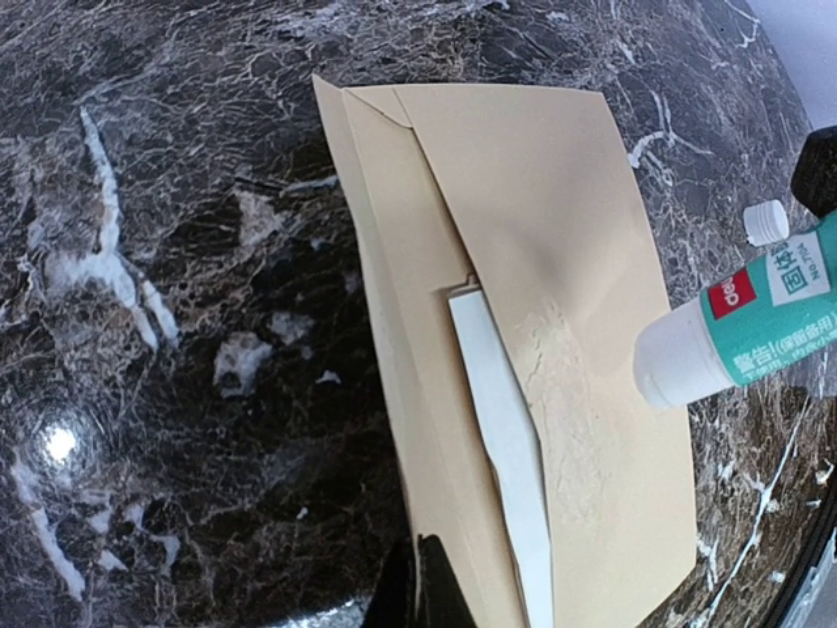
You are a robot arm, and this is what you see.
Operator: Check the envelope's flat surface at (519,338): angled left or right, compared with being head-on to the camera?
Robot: Right.
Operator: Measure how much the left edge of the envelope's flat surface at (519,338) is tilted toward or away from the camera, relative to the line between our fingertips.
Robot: 24° toward the camera.
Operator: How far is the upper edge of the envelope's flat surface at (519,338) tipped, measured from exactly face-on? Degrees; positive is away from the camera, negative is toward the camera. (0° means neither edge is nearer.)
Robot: 6
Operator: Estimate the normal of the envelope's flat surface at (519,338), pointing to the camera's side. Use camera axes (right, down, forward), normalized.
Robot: (0.41, -0.12, -0.90)
